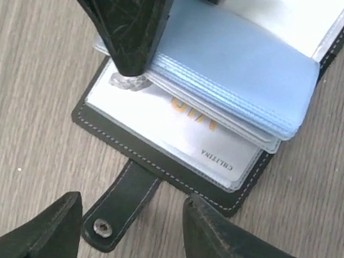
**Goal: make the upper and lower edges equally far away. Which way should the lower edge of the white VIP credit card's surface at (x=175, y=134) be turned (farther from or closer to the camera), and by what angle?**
turn it 7° farther from the camera

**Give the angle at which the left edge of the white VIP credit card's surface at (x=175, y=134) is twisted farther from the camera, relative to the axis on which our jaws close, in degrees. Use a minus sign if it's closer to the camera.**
11

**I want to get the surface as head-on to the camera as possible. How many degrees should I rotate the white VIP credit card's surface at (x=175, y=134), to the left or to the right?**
turn it 5° right

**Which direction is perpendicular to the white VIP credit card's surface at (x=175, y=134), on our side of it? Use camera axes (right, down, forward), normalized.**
(-0.10, -0.14, -0.99)

